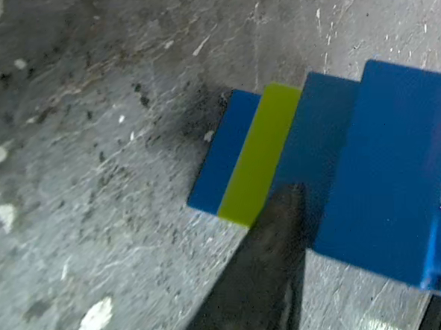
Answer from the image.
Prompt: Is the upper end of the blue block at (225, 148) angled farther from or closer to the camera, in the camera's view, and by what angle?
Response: 4 degrees farther.

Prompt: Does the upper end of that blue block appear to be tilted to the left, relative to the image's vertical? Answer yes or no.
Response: No.

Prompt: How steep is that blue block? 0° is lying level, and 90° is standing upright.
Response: 1 degree.

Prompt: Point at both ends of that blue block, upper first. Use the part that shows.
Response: (247, 91) and (201, 211)

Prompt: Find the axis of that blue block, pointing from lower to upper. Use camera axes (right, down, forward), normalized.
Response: x=0.34, y=-0.94, z=0.04

